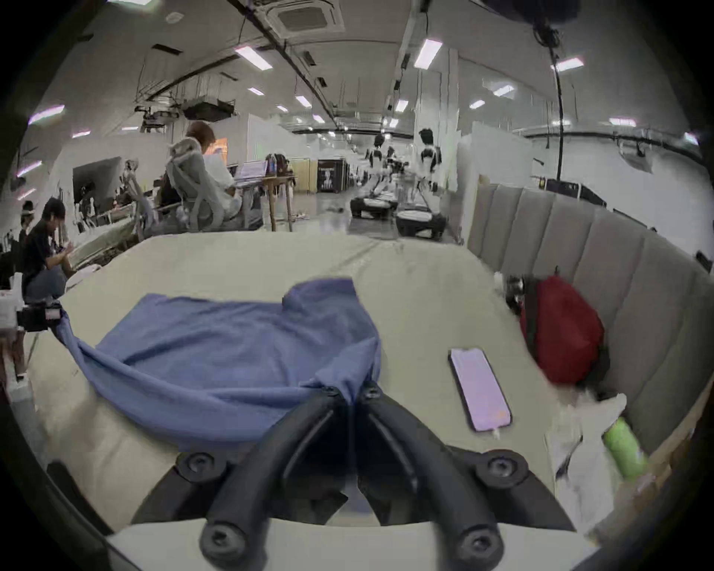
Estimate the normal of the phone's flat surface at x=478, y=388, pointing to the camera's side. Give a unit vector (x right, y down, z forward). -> x=0.06, y=-0.85, z=-0.52
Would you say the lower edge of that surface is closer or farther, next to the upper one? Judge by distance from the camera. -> closer
